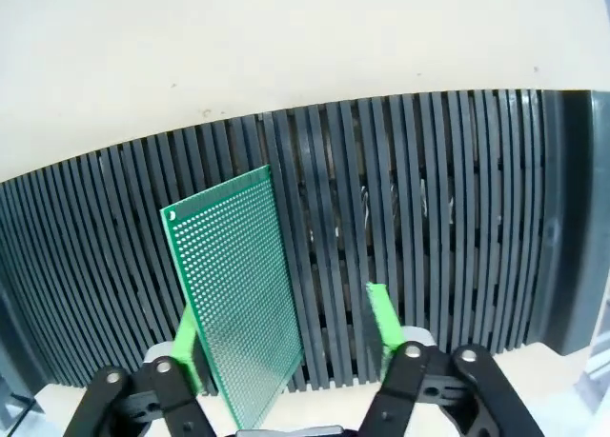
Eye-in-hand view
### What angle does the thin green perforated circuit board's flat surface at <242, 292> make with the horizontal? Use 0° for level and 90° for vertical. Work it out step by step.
Normal (right, down, forward): x=0.92, y=-0.02, z=-0.40
Up: x=-0.02, y=0.29, z=-0.96
Result: 69 degrees

